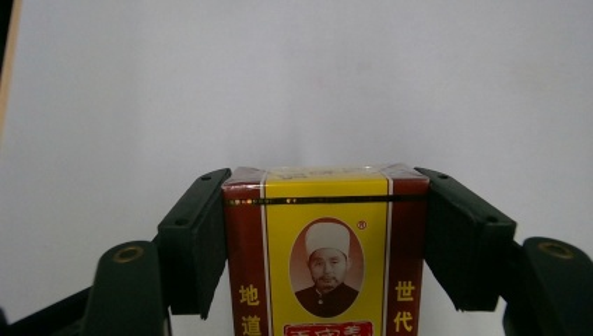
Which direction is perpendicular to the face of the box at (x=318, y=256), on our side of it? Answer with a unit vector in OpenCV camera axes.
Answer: (0.02, 0.21, -0.98)
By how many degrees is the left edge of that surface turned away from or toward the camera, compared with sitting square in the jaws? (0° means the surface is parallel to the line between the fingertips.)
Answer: 1° toward the camera
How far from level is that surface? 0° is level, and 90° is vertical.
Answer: 24°
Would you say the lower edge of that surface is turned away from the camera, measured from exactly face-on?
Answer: Yes
